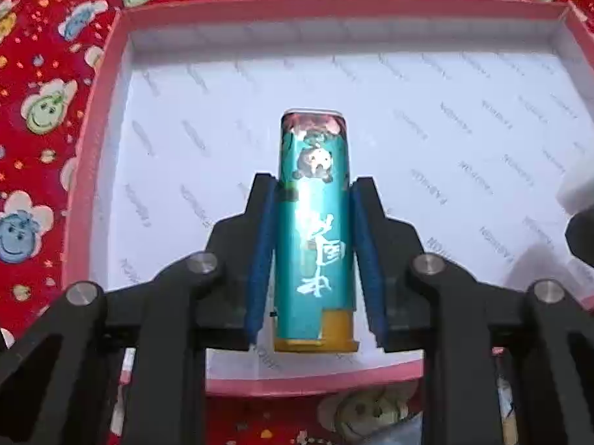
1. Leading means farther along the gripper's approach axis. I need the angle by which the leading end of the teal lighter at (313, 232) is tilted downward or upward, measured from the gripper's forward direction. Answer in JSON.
{"direction": "up", "degrees": 39}
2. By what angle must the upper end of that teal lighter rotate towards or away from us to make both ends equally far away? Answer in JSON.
{"turn": "towards", "degrees": 16}
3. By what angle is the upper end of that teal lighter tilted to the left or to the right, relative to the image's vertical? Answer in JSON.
{"direction": "right", "degrees": 1}
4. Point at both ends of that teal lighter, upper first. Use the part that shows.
(316, 110) and (310, 352)
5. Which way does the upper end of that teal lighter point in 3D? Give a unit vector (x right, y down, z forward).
(0.04, -0.96, 0.28)
